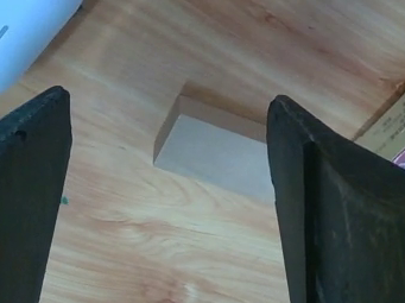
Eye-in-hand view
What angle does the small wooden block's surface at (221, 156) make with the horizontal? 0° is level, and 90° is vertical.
2 degrees
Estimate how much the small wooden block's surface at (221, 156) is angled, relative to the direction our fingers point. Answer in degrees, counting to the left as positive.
-2
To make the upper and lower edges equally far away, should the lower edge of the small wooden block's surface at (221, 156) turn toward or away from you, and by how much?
turn it 39 degrees toward me
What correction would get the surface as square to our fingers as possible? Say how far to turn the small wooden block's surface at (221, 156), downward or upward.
turn it 24 degrees downward
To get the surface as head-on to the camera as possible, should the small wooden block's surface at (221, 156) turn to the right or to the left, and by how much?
turn it 6 degrees to the left
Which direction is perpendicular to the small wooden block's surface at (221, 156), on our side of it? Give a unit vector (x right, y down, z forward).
[0.05, 0.62, -0.78]
